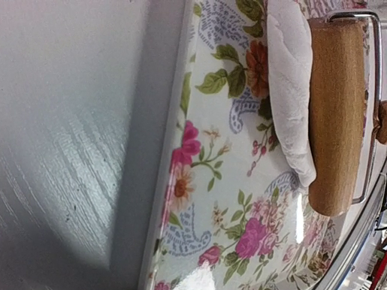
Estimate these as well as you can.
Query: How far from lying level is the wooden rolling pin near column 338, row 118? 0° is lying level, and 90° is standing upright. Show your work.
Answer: Ends: upper column 330, row 19; lower column 329, row 215
Axis, lower to upper (right, down, forward): (-0.18, -0.91, -0.37)
Up: (0.63, 0.14, -0.77)
Result: 3 deg
